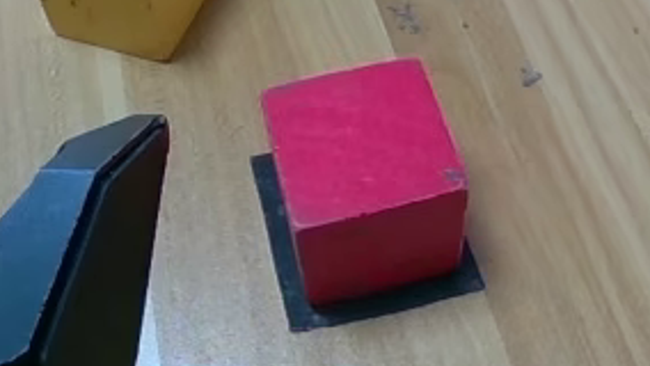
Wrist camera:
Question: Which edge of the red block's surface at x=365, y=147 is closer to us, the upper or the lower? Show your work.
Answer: Normal (right, down, forward): (-0.06, -0.53, -0.84)
Result: the lower edge

